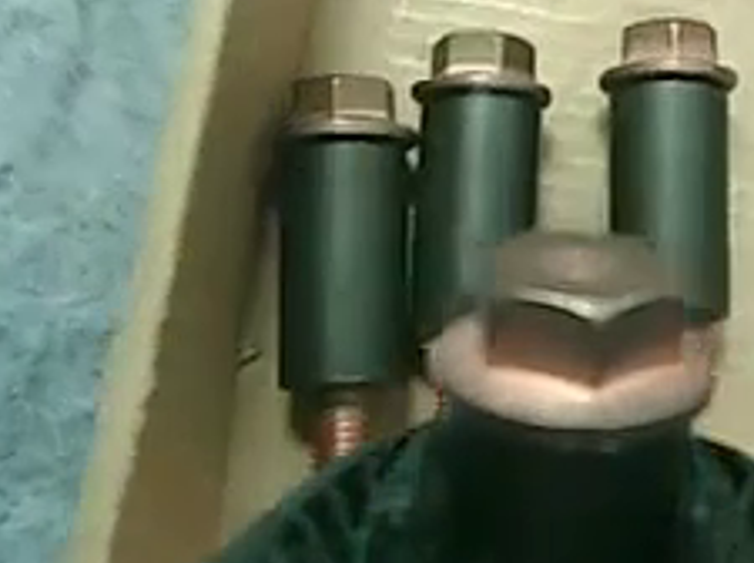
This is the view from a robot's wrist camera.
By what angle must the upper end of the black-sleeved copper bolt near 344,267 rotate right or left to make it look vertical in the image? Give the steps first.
Ends: upper 348,74; lower 339,463
Result: Turn it 1 deg left.

